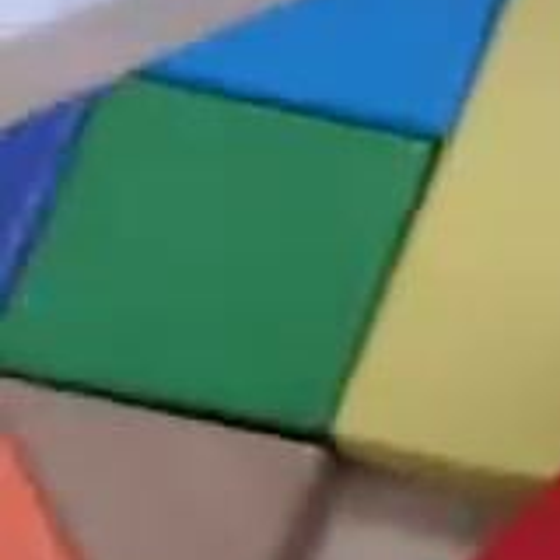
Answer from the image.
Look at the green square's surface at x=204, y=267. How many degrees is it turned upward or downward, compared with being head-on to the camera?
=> 26 degrees up
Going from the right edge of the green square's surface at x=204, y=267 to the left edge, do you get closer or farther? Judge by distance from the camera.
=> farther
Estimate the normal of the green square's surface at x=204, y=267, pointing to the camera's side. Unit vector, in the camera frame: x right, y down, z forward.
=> x=-0.31, y=-0.41, z=-0.86
